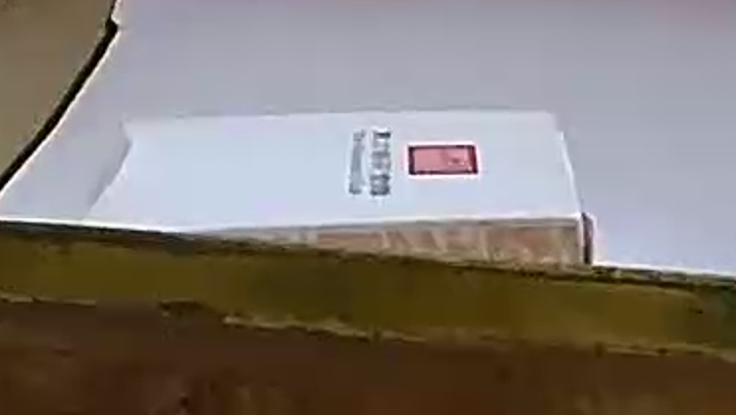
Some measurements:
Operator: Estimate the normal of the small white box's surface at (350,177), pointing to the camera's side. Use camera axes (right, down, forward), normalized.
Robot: [-0.04, -0.87, -0.49]
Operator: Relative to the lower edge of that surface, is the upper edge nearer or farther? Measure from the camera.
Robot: farther
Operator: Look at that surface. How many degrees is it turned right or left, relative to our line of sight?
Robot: left by 6 degrees
